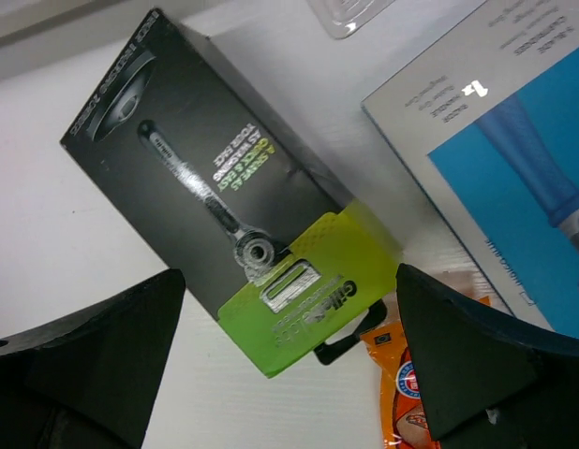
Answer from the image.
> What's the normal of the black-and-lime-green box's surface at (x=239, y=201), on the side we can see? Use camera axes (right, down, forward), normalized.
(-0.26, 0.19, -0.95)
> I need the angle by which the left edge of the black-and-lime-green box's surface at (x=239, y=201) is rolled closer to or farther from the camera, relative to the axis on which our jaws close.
13 deg farther
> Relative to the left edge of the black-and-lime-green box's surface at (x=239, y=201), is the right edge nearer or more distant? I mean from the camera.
Nearer
